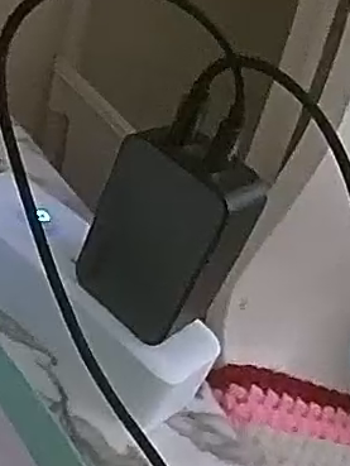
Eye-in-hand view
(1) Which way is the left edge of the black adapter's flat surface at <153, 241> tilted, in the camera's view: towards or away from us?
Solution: Away.
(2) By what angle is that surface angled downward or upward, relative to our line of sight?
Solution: 19 degrees down.
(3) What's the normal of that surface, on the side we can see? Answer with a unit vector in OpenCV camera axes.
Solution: x=-0.43, y=0.27, z=-0.86
